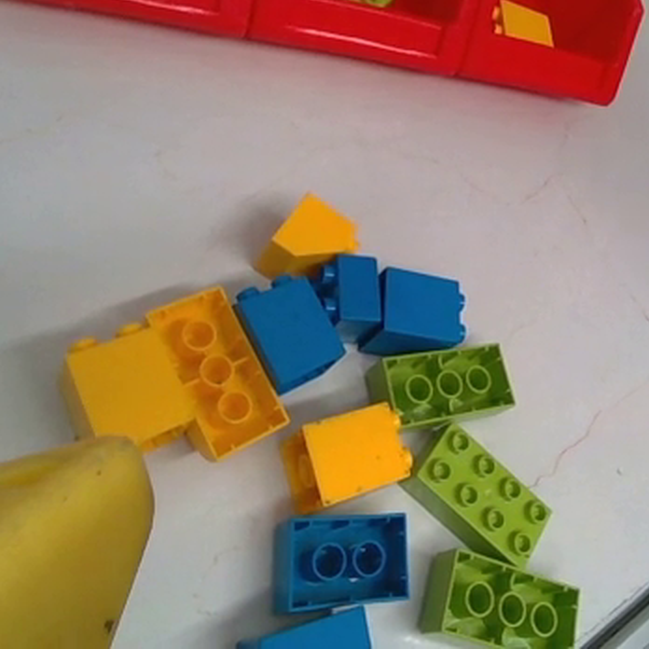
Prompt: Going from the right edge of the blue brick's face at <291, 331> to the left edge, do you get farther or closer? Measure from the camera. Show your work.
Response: Normal (right, down, forward): x=0.30, y=-0.33, z=-0.90
Result: closer

